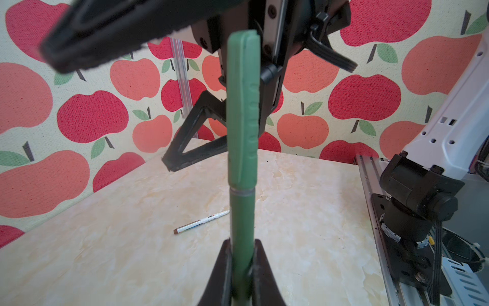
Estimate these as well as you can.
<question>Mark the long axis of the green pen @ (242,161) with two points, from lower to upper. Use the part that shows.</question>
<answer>(243,305) and (241,30)</answer>
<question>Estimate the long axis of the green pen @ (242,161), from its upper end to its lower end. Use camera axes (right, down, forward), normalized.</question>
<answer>(0.00, 0.96, 0.28)</answer>
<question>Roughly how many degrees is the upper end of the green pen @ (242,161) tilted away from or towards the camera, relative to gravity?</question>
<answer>11° away</answer>
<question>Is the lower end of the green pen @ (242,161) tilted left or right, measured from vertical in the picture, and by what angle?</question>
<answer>0°</answer>
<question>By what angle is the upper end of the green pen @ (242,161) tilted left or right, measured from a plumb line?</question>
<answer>3° right</answer>
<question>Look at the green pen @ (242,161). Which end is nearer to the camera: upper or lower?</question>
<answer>Upper</answer>
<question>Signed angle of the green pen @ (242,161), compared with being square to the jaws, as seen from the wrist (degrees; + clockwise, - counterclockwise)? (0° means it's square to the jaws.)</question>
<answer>-1</answer>
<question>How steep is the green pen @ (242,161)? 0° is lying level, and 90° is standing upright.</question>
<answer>78°</answer>
